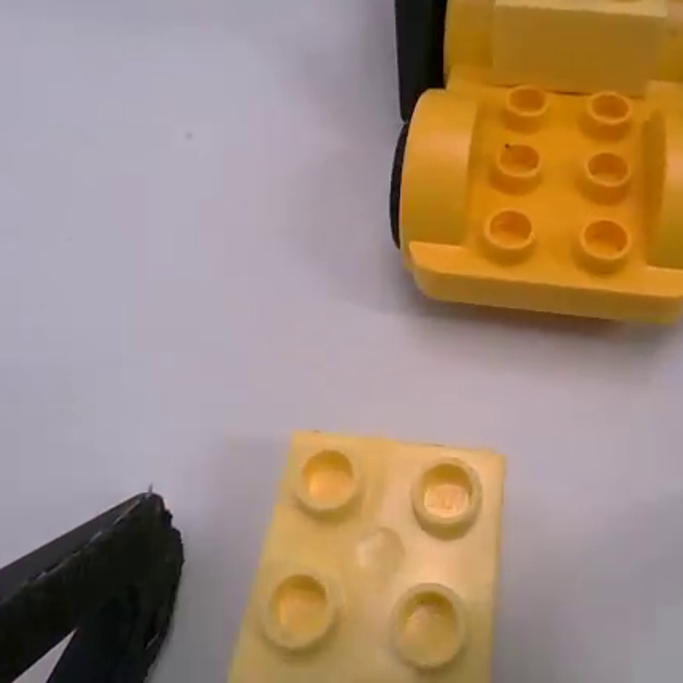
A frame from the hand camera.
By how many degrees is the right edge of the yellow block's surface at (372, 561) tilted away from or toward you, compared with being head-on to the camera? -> 6° toward.
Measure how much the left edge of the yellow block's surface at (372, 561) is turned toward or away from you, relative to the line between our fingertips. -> 2° toward.
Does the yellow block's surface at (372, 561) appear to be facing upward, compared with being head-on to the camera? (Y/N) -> Y
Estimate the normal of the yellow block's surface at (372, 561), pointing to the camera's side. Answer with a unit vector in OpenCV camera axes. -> [-0.14, -0.52, -0.85]
